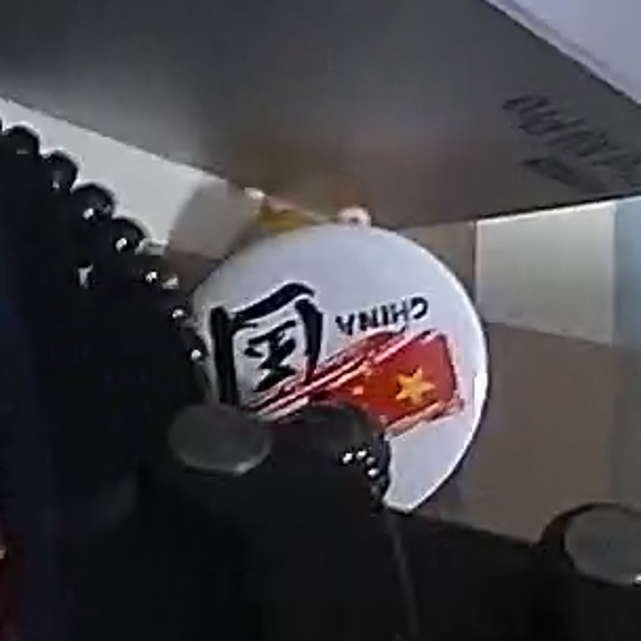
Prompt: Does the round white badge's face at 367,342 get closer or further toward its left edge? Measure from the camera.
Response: closer

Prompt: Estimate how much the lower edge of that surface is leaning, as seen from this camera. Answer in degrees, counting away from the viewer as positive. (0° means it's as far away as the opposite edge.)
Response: 6

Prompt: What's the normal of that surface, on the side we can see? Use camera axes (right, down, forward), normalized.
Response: [0.25, 0.08, -0.96]

